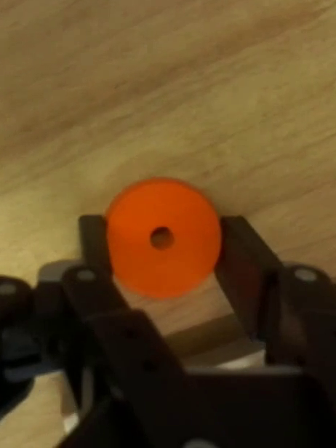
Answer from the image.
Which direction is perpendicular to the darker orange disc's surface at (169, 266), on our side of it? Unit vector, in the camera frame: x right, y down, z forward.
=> (0.17, 0.03, -0.98)
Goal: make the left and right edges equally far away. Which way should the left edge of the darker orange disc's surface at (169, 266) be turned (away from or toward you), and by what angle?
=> Turn it 10 degrees away from me
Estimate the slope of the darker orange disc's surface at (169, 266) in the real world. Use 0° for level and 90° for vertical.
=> 9 degrees
